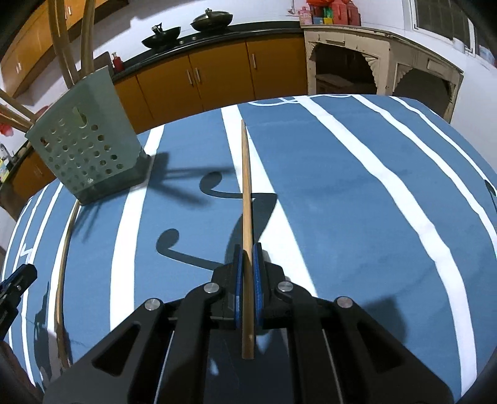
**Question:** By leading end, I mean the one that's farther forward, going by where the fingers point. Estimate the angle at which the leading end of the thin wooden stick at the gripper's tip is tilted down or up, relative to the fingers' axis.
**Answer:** up by 35 degrees

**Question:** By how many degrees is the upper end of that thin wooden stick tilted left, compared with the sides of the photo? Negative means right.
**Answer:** 1

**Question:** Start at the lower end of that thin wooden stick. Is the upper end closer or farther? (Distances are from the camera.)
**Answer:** farther

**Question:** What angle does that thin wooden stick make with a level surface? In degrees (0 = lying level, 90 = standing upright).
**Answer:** 0 degrees

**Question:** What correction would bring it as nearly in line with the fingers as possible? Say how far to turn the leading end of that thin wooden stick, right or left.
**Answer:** turn it right by 1 degree

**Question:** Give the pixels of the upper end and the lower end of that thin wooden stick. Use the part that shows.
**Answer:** column 245, row 119 and column 250, row 359

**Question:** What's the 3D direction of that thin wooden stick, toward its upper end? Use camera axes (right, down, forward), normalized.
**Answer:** (-0.02, -0.77, 0.64)

